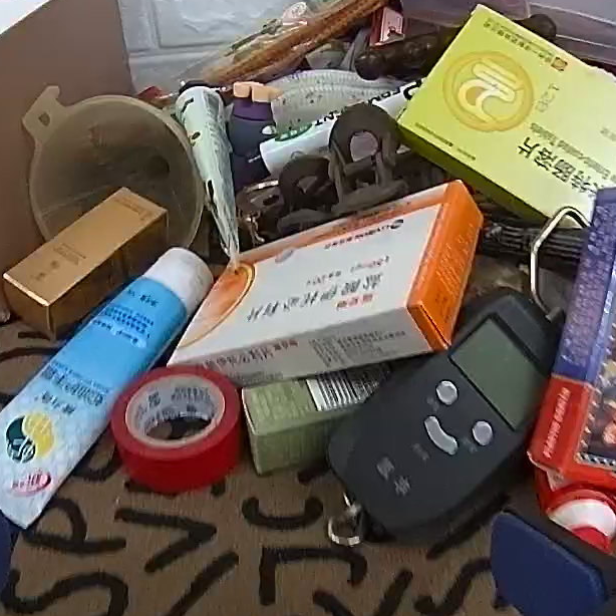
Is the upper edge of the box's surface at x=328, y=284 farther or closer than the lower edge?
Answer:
farther
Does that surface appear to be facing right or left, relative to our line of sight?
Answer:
left
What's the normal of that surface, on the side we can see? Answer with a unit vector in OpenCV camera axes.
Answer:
(-0.53, -0.71, -0.47)
